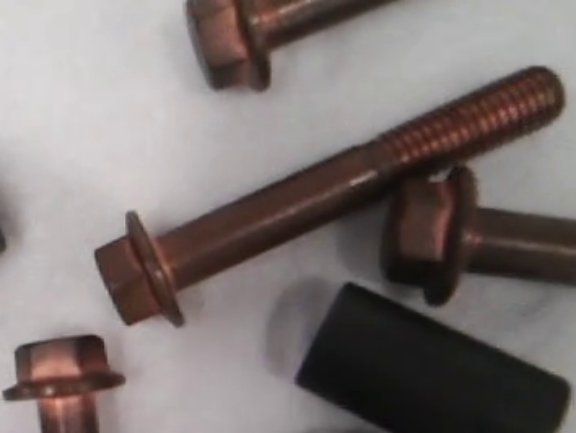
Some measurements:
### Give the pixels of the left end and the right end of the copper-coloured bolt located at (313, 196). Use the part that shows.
(108, 291) and (561, 81)

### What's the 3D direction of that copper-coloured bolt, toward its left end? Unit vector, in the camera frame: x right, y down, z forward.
(-0.89, 0.40, -0.19)

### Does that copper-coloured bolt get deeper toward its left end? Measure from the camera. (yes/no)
No.

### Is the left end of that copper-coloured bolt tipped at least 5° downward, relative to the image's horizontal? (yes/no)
Yes.

